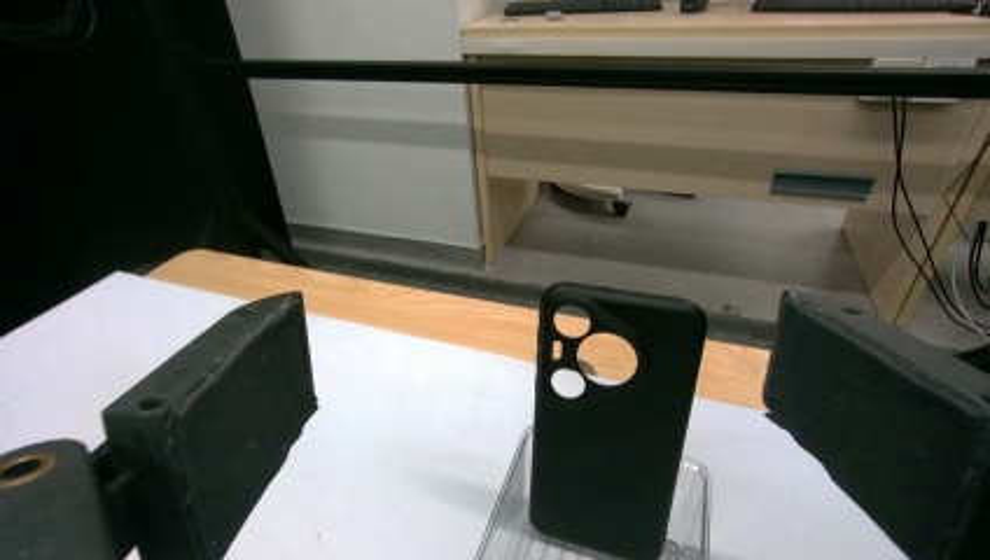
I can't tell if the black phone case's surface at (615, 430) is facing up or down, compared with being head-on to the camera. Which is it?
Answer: Down
